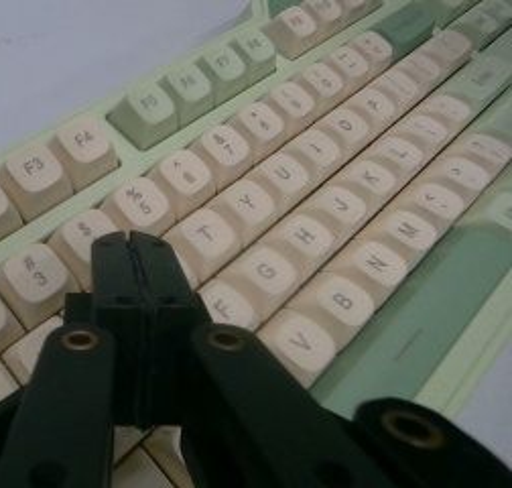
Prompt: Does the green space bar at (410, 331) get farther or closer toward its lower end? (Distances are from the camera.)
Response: Closer

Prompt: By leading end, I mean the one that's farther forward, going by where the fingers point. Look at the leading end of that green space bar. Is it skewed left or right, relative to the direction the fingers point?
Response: Right

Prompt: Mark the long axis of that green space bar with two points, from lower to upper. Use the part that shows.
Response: (333, 414) and (499, 236)

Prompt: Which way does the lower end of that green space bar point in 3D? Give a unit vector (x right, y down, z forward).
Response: (-0.60, 0.48, -0.64)

